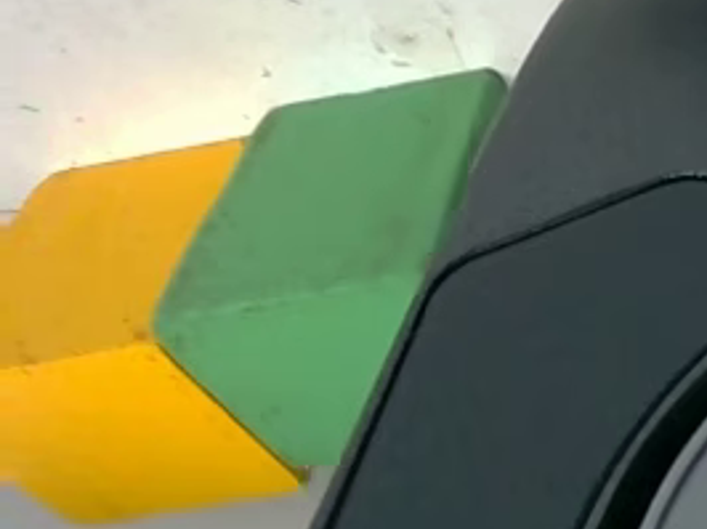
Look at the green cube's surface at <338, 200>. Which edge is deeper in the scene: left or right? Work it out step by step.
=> Normal (right, down, forward): (-0.49, -0.55, -0.67)
Result: the left edge
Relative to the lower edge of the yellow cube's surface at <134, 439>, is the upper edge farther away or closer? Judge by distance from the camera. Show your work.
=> Normal (right, down, forward): (-0.25, 0.77, -0.59)
Result: closer
